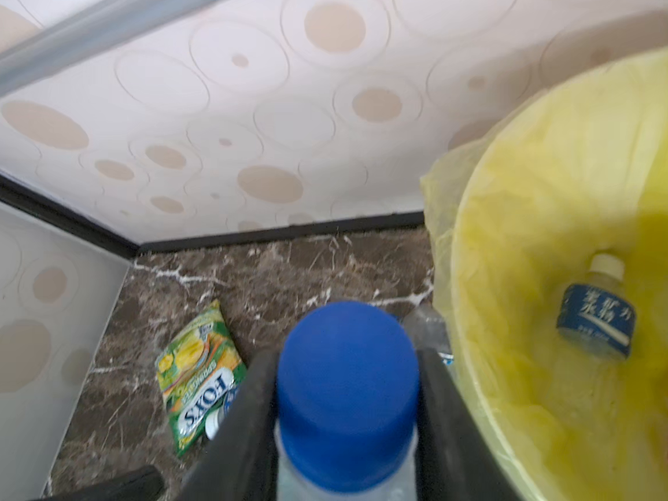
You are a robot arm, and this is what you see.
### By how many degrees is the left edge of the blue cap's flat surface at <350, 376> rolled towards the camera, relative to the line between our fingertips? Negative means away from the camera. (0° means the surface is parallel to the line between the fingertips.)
0

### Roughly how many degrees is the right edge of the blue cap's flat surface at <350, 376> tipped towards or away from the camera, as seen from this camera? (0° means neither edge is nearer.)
0 degrees

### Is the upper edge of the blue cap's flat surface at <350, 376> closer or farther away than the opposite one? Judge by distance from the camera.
farther away

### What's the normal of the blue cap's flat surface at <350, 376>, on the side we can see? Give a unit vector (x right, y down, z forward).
(-0.03, -0.61, -0.79)

